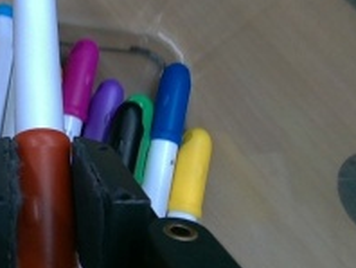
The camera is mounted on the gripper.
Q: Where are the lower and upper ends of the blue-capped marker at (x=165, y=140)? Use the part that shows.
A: (x=151, y=214) and (x=179, y=63)
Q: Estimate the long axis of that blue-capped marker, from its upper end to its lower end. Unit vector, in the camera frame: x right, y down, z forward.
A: (-0.15, 0.92, -0.35)
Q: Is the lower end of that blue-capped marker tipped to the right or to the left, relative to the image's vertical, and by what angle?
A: 11 deg to the left.
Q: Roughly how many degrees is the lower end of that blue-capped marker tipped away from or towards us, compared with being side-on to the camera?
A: 20 deg towards us.
